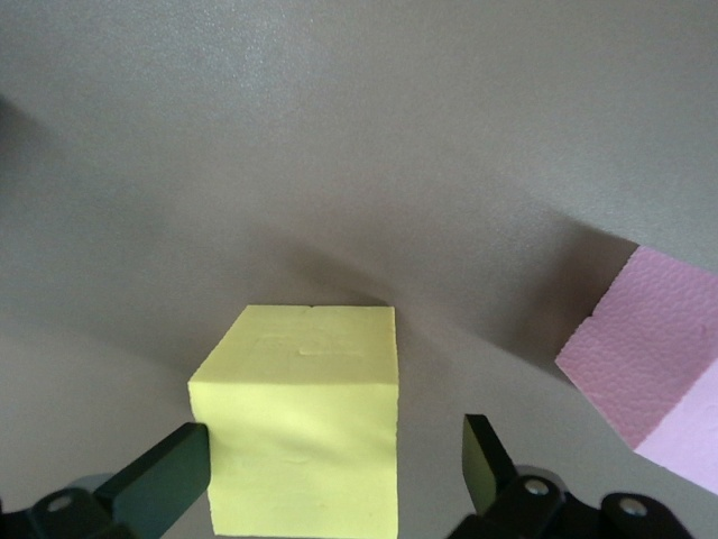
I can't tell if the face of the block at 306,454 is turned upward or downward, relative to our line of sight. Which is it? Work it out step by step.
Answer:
Normal (right, down, forward): x=-0.05, y=0.25, z=-0.97
Result: down
